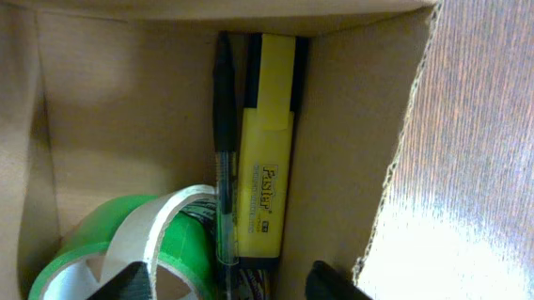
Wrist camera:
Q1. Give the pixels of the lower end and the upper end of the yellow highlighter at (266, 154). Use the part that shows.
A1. (254, 269) and (277, 34)

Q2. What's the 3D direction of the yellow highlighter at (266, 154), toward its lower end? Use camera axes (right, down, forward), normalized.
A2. [-0.09, 0.98, 0.15]

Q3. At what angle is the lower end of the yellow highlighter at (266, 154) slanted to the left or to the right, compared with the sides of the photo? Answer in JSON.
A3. {"direction": "left", "degrees": 6}

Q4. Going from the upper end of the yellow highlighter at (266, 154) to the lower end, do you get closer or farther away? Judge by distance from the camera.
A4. farther away

